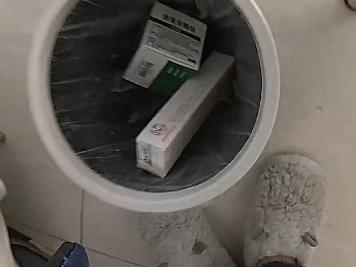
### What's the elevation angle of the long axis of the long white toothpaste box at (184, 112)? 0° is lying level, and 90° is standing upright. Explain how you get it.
Ends: upper (230, 56); lower (140, 168)
Axis, lower to upper (right, down, forward): (0.49, -0.64, 0.59)
Up: (-0.23, 0.23, -0.95)
Result: 55°.

